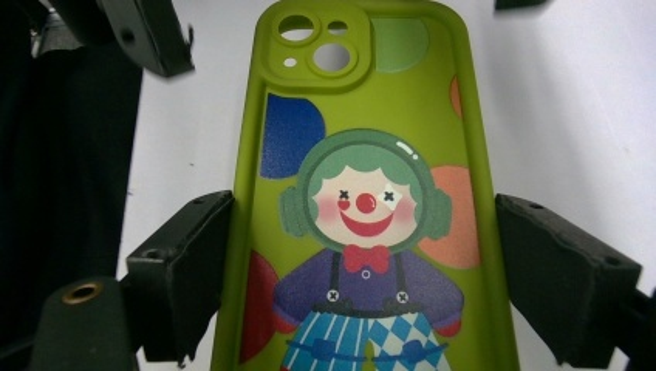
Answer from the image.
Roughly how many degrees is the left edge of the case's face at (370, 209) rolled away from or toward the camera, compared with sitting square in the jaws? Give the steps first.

Normal (right, down, forward): x=0.00, y=-0.33, z=-0.94
Line between the fingertips: x=1.00, y=0.01, z=0.01
Result: 0°.

